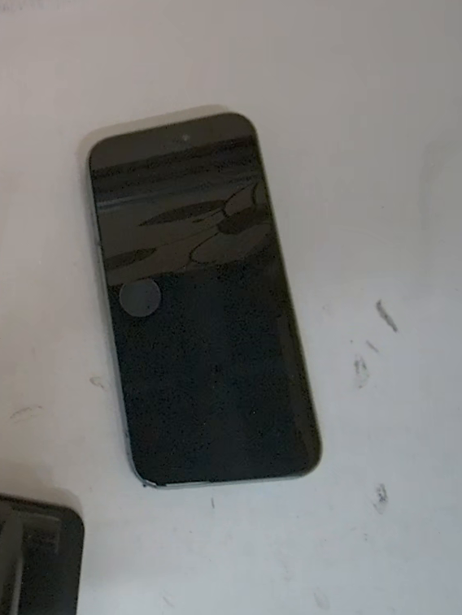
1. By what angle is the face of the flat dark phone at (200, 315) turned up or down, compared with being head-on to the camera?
15° up
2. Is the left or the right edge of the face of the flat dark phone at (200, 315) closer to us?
left
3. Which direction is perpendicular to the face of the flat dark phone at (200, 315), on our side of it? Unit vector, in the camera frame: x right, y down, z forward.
x=0.30, y=-0.26, z=-0.92
